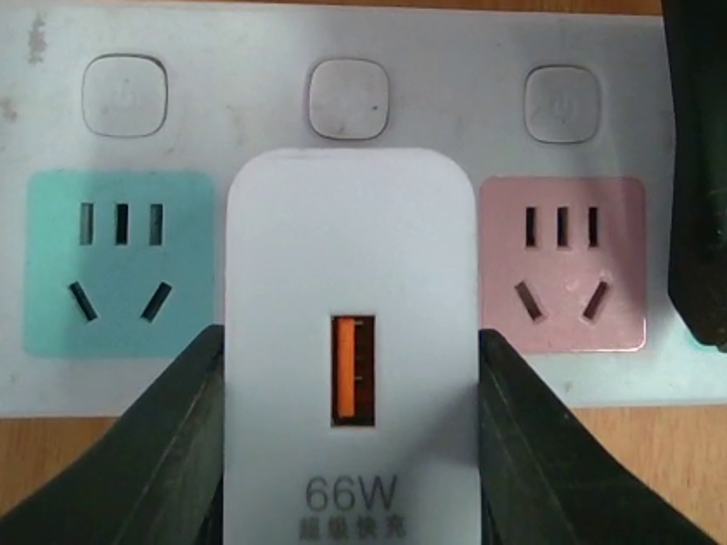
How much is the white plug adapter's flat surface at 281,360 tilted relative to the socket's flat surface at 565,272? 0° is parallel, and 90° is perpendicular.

4°

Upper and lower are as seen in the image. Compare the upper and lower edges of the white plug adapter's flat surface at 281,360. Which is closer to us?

the upper edge

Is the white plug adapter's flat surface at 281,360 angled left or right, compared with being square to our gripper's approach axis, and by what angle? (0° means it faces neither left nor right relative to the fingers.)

right by 3°

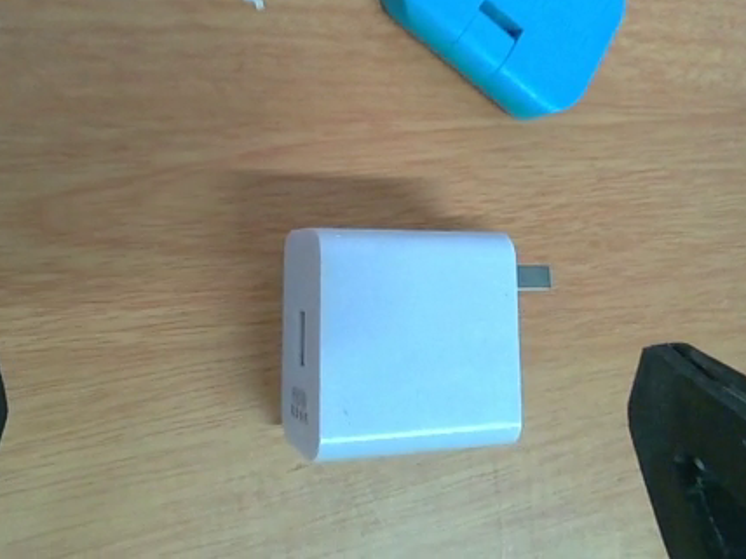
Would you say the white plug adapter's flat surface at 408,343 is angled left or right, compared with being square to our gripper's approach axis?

right

